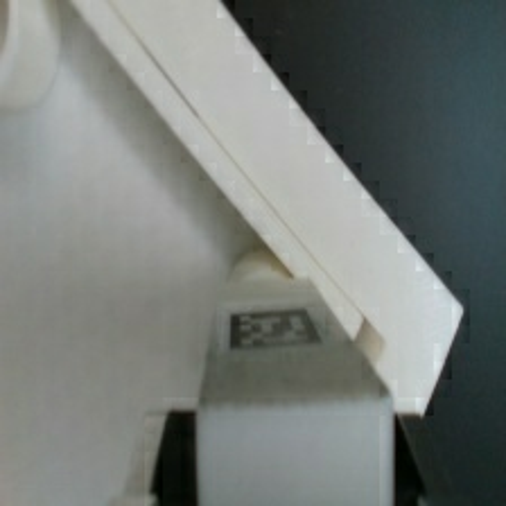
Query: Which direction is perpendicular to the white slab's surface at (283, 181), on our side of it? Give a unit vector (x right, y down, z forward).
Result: (-0.04, 0.19, -0.98)
